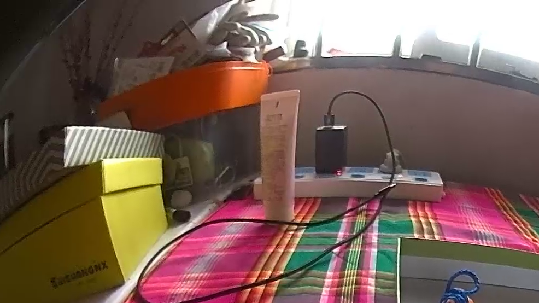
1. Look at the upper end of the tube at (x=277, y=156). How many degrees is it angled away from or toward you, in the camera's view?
6° toward
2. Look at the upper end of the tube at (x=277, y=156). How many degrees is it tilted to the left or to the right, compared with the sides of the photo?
2° right
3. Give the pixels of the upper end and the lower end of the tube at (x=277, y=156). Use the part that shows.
(x=281, y=90) and (x=277, y=223)
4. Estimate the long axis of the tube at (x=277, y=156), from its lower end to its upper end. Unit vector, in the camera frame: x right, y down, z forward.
[-0.03, -1.00, -0.08]
